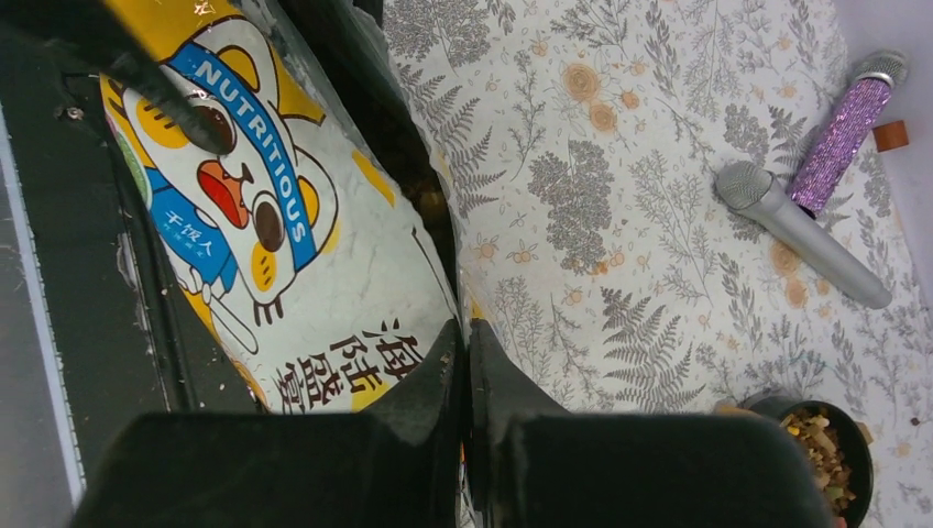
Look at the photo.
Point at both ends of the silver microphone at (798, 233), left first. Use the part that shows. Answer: (722, 169) and (886, 305)
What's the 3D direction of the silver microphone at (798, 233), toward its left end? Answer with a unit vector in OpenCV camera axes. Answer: [-0.82, -0.53, -0.21]
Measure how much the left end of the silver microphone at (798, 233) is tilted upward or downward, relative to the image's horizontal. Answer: 40 degrees up.
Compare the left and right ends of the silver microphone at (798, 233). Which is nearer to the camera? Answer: Left.
